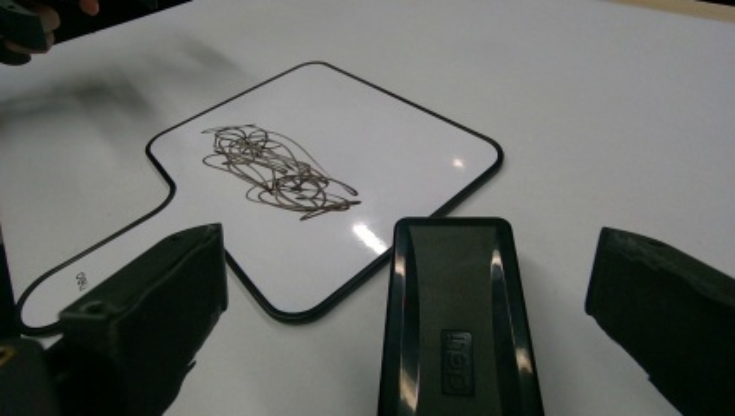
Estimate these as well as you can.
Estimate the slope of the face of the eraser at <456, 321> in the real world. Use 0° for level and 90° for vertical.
0°

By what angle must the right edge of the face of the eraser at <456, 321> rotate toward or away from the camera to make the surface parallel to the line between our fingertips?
Turn it away from the camera by 8°

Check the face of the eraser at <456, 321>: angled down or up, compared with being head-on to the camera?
Up

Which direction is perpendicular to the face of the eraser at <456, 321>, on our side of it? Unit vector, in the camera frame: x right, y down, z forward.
x=-0.13, y=-0.68, z=-0.73

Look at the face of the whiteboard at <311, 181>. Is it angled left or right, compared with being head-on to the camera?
Left

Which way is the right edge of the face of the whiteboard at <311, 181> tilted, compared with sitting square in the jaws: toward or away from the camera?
Toward

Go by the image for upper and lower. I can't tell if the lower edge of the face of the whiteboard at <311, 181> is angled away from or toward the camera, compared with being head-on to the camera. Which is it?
Toward

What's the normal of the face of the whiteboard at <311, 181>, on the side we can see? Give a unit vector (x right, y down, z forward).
x=-0.13, y=-0.67, z=-0.73

